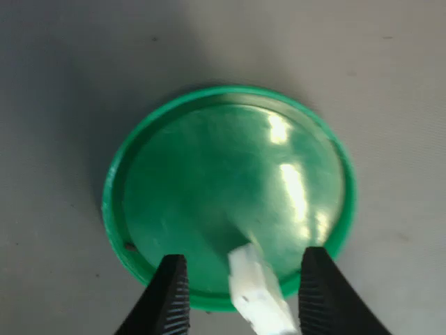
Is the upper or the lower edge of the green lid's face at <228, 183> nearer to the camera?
upper
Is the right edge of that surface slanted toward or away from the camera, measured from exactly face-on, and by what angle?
away by 7 degrees
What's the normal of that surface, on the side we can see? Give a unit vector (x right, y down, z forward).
[0.09, 0.37, -0.92]
